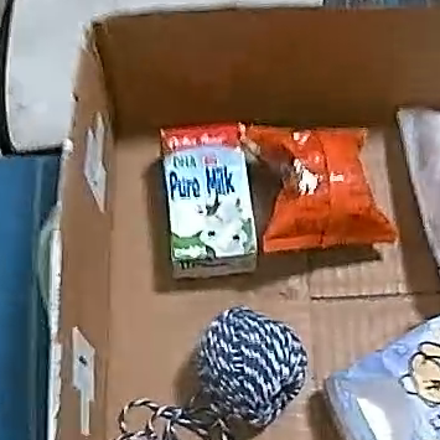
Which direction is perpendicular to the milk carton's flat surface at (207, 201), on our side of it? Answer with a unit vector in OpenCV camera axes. x=-0.01, y=-0.41, z=-0.91
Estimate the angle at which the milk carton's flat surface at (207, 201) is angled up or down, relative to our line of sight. Up by 26 degrees
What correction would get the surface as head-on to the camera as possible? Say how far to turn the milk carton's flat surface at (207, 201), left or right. Turn it right by 2 degrees
